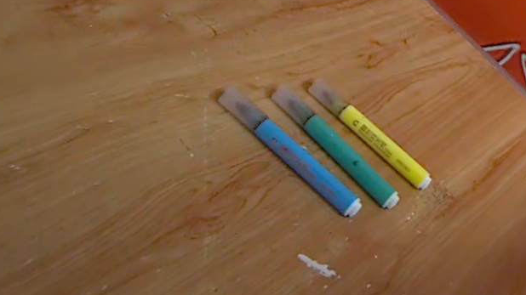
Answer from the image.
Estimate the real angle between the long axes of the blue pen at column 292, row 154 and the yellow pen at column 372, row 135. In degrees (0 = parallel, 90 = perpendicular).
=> 1°
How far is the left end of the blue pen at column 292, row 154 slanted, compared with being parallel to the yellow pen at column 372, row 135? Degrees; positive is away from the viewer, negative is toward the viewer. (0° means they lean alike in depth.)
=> 0
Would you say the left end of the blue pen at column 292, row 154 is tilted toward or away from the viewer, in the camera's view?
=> away
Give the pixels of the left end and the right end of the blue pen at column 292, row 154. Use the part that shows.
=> column 224, row 91 and column 356, row 212
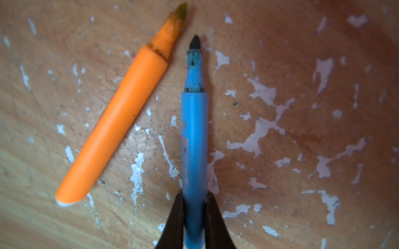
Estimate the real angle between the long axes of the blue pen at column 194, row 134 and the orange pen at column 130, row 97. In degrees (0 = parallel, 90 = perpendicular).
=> 36°
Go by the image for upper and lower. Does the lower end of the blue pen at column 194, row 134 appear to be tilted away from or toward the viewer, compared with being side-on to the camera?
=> away
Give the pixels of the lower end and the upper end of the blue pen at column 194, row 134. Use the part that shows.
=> column 193, row 248 and column 195, row 34
